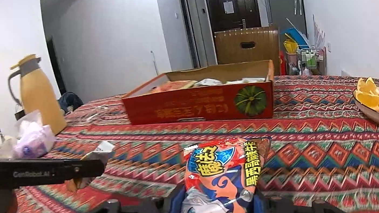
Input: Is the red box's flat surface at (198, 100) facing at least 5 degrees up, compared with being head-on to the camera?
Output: Nope.
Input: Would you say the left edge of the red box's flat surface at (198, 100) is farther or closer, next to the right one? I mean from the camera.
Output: Farther.
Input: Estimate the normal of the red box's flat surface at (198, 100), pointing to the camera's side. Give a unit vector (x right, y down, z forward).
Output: [-0.34, 0.43, -0.83]
